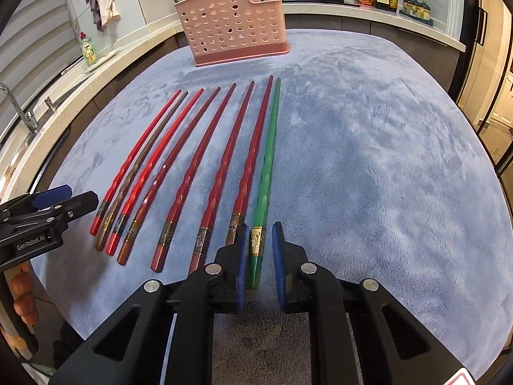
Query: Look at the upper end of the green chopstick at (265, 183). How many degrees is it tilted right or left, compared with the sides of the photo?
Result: Right by 8°.
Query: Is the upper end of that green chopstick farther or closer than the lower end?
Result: Farther.
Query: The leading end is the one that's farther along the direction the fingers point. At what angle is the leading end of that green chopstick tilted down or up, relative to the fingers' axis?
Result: Up by 40°.
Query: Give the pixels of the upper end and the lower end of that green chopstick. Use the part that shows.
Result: (279, 77) and (250, 288)
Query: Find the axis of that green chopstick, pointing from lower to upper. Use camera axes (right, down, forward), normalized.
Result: [0.13, -0.84, 0.52]
